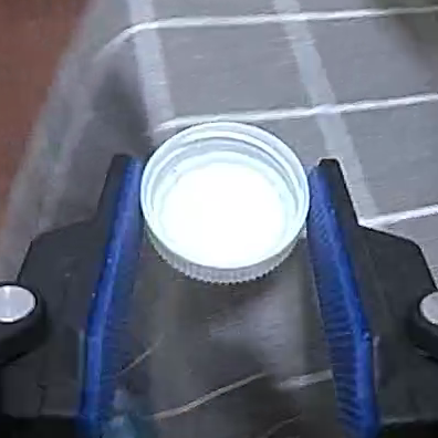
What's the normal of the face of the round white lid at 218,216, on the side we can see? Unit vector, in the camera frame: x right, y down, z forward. (-0.01, -0.34, -0.94)
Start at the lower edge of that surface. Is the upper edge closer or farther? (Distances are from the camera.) farther
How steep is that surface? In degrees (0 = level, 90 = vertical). 11°
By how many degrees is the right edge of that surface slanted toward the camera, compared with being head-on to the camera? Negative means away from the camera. 1
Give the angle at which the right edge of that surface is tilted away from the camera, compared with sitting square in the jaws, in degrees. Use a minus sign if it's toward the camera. -1
